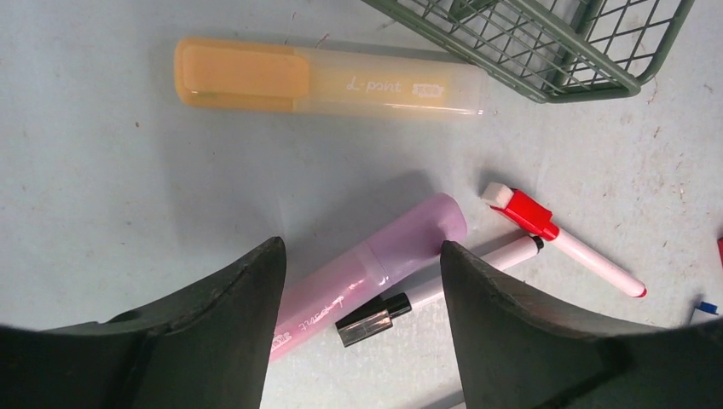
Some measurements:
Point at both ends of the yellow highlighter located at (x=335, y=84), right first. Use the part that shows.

(x=483, y=98) and (x=174, y=70)

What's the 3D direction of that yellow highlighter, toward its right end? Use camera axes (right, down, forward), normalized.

x=0.96, y=-0.01, z=0.28

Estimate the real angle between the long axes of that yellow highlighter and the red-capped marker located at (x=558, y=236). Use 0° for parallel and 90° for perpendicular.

29 degrees

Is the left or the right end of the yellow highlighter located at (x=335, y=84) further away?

the right end

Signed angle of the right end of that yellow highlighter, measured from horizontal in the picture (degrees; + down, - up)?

5

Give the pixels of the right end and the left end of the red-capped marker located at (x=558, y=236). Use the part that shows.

(x=644, y=296) and (x=487, y=187)

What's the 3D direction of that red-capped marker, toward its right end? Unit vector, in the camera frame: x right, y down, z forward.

x=0.82, y=0.47, z=0.33

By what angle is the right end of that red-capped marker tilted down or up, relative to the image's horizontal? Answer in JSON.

{"direction": "down", "degrees": 35}

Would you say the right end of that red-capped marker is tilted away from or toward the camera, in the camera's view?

away

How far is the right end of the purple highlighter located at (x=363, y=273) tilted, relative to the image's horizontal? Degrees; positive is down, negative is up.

-35

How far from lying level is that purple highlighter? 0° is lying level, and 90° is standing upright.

1 degree

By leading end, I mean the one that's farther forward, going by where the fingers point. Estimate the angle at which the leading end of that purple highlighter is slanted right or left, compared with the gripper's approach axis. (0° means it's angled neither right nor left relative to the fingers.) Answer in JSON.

{"direction": "right", "degrees": 59}

